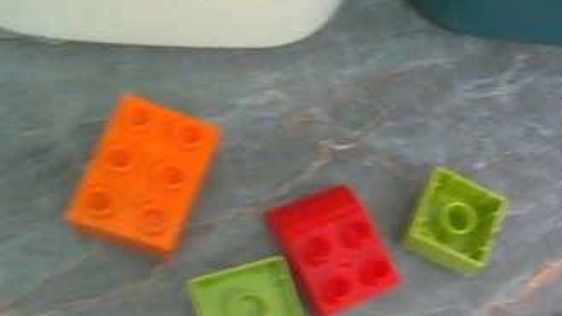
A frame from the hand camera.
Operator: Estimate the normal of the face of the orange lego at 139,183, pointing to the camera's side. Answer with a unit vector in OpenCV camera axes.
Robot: [0.13, -0.34, -0.93]
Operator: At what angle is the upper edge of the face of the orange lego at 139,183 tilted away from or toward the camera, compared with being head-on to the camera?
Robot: away by 18°
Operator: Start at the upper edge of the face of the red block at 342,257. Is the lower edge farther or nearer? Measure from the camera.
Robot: nearer
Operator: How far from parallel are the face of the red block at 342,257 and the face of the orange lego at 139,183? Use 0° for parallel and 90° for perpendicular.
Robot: 3°
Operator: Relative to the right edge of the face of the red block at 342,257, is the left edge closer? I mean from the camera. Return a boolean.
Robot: true
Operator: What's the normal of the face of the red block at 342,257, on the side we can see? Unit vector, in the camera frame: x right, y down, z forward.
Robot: [0.09, -0.37, -0.93]
